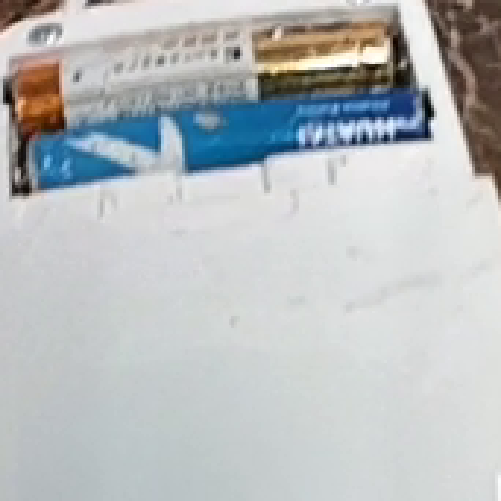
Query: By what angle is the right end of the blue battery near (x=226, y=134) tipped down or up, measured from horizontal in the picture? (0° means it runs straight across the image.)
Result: Up by 7°.
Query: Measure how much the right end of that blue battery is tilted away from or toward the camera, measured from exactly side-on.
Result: 0°.
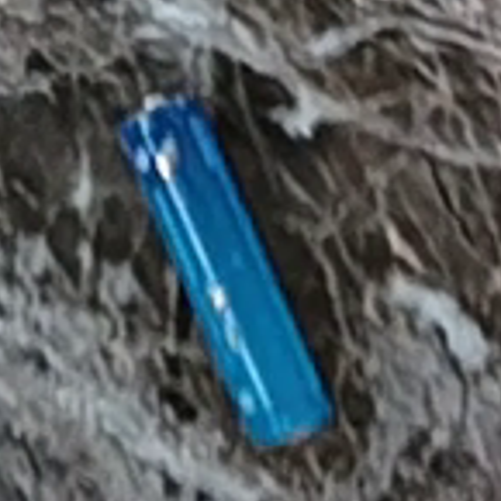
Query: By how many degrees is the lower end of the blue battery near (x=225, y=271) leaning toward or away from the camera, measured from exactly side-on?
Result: Away by 1°.
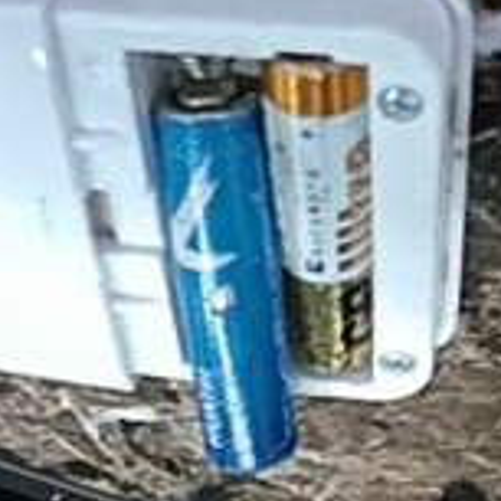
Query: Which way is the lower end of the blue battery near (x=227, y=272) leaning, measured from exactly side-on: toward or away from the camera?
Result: Away.
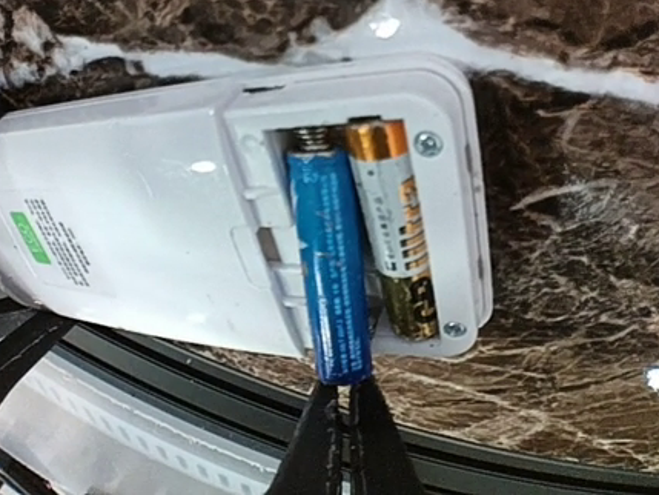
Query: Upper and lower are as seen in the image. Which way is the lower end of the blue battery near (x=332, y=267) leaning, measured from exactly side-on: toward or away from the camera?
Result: Away.
